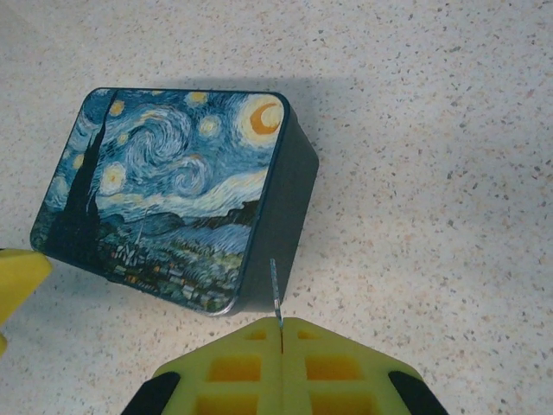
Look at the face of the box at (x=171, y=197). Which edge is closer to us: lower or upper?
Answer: lower
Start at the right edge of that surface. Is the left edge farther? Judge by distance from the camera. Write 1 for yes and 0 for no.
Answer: 1
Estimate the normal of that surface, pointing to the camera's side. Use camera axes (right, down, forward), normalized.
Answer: x=-0.36, y=-0.27, z=-0.89
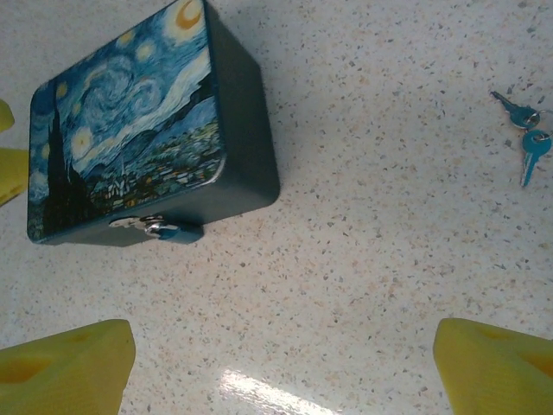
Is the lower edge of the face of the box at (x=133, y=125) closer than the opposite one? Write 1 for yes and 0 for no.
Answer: 1
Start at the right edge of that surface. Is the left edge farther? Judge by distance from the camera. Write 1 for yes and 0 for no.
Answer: 1
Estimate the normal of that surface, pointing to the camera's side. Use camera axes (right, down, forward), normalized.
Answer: x=-0.43, y=-0.17, z=-0.89
